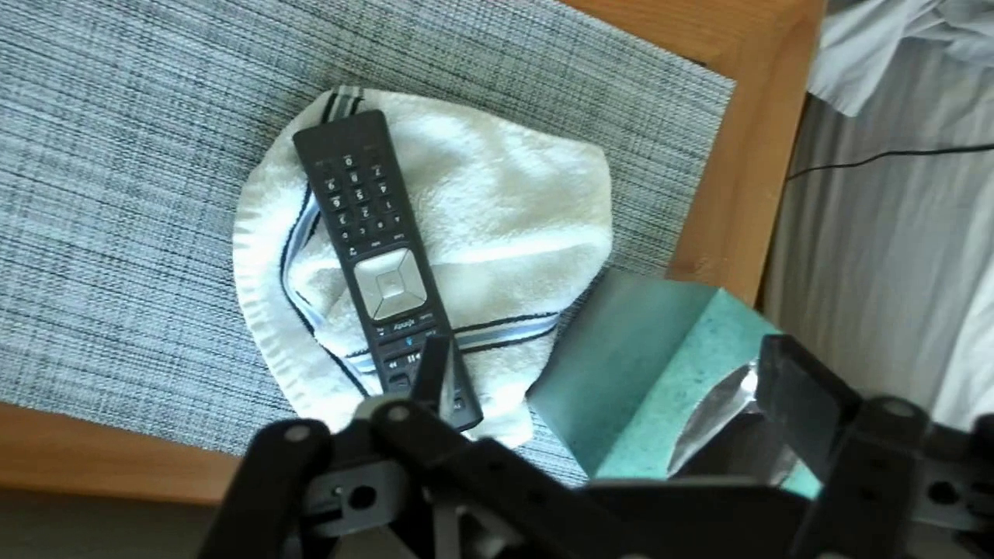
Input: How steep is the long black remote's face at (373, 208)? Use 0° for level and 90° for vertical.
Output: 5 degrees.
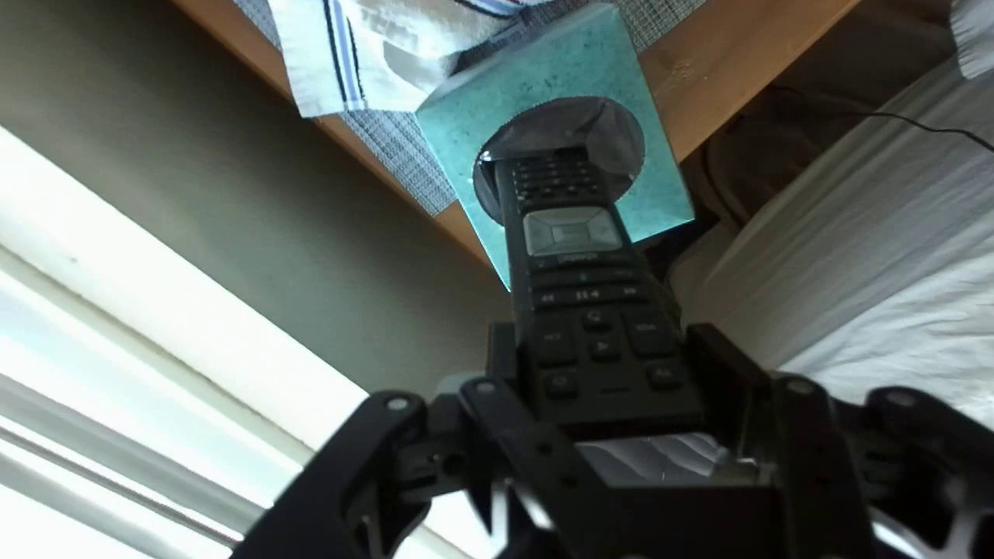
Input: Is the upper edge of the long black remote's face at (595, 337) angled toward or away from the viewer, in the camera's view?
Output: Away from the viewer.
